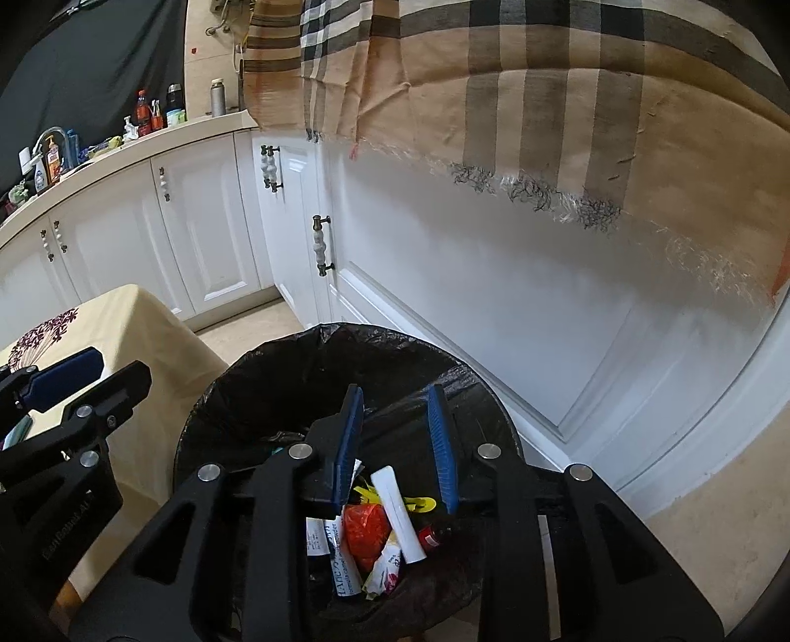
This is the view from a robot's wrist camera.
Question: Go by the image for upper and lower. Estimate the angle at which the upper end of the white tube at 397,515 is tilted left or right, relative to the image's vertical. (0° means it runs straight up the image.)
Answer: left by 22°

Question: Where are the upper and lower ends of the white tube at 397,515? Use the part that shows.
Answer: 379,468 and 417,561

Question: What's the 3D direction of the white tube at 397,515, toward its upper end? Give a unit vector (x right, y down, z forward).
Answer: (-0.34, -0.72, 0.61)

